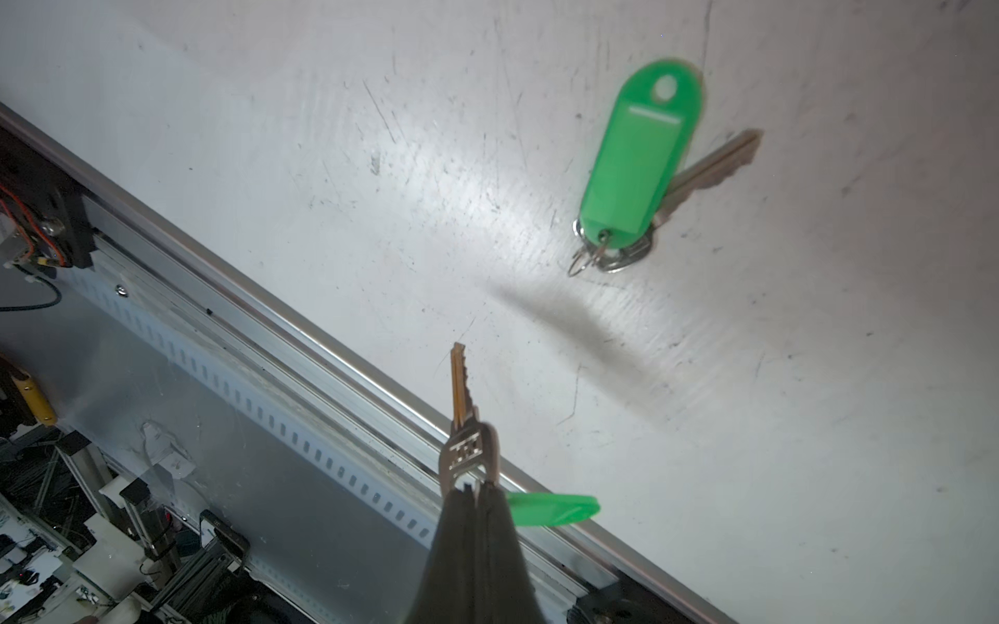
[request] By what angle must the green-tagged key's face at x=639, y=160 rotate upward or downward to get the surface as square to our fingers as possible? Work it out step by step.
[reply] Normal (right, down, forward): (-0.27, 0.43, -0.86)
Fingers: (-0.03, -0.45, 0.89)
Result: 0 degrees
